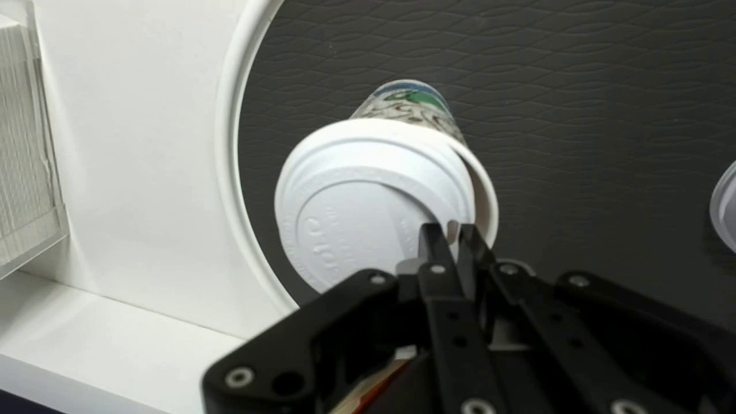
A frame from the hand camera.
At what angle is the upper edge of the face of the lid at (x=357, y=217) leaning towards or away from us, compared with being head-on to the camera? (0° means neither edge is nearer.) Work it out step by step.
Normal (right, down, forward): x=-0.14, y=0.46, z=-0.88
Result: 29° towards
